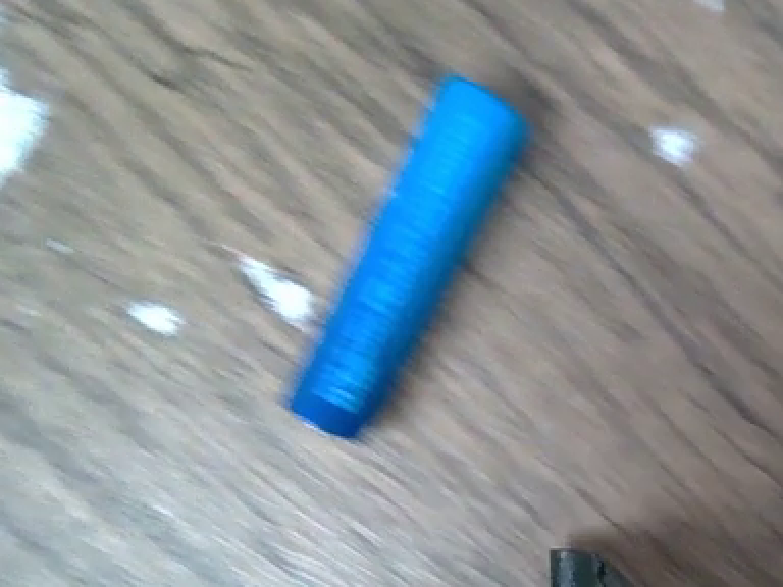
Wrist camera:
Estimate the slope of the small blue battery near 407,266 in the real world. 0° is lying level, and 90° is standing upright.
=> 0°
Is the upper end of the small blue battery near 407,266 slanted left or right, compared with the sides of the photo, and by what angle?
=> Right by 27°
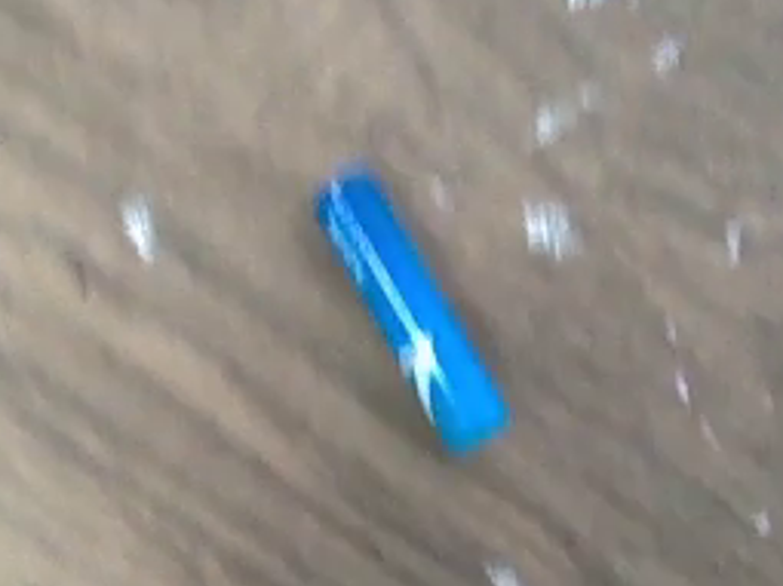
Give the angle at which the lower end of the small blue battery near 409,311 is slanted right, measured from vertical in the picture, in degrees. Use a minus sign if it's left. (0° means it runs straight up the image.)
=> 29
